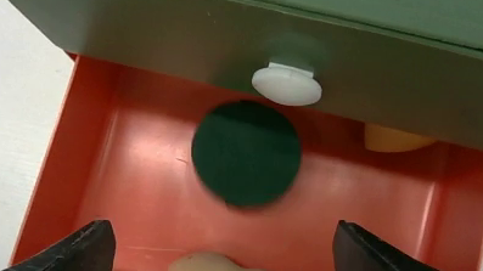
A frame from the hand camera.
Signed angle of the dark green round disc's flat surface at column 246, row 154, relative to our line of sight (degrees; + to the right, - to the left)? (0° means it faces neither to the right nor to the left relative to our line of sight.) -4
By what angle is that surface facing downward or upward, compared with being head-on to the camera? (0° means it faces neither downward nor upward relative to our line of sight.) up by 10°
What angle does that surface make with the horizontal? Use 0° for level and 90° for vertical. 4°
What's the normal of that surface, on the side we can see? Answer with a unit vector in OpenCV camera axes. (-0.07, -0.22, -0.97)
